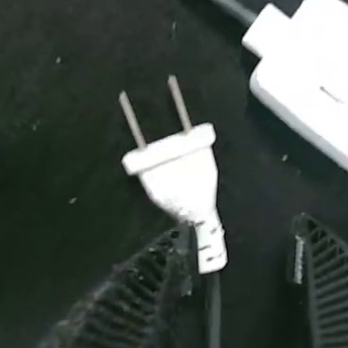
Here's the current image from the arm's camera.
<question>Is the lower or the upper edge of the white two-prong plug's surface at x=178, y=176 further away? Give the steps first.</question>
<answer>Normal (right, down, forward): x=-0.05, y=0.18, z=-0.98
Result: Lower.</answer>
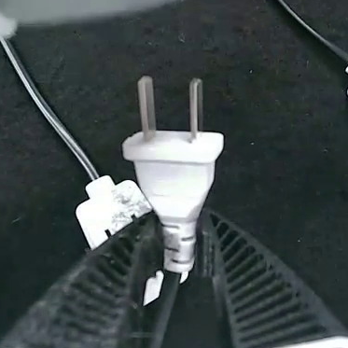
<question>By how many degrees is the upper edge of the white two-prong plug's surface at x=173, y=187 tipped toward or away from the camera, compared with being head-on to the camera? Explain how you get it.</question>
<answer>Normal (right, down, forward): x=-0.16, y=0.44, z=-0.88
Result: Toward by 29°.</answer>
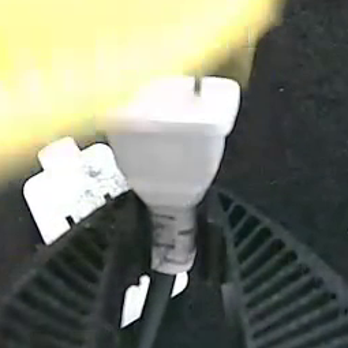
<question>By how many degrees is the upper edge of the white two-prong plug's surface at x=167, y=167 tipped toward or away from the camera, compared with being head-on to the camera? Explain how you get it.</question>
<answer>Normal (right, down, forward): x=-0.12, y=0.68, z=-0.73
Result: Toward by 42°.</answer>
